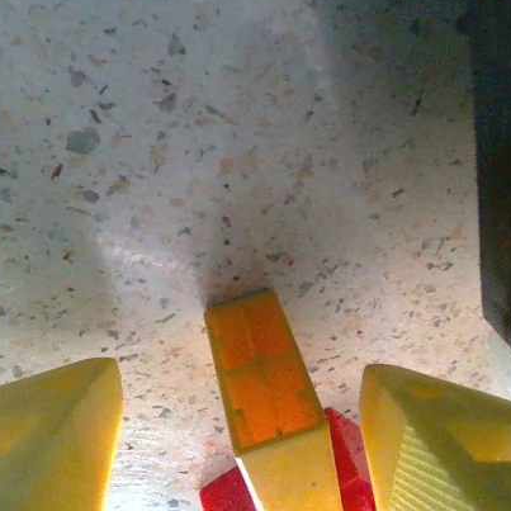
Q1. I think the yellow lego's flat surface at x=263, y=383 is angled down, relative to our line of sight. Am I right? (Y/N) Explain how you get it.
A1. Normal (right, down, forward): (-0.16, -0.70, -0.70)
Result: N

